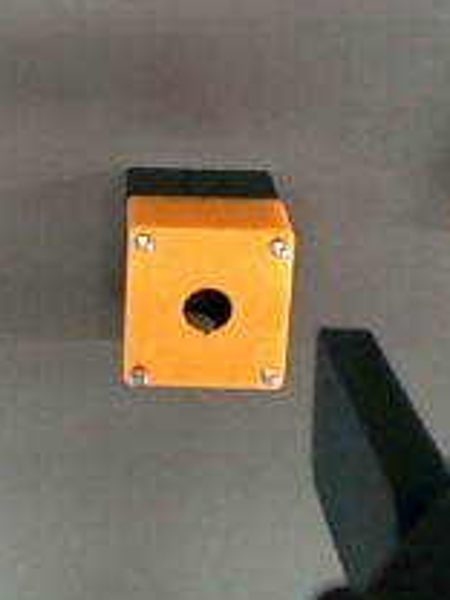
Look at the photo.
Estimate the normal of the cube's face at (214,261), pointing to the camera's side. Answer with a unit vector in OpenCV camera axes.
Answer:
[0.09, 0.49, -0.87]
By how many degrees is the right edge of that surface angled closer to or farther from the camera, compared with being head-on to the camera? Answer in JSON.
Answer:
{"direction": "farther", "degrees": 5}
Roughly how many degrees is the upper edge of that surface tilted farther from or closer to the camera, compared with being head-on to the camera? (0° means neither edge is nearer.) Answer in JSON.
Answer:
{"direction": "closer", "degrees": 28}
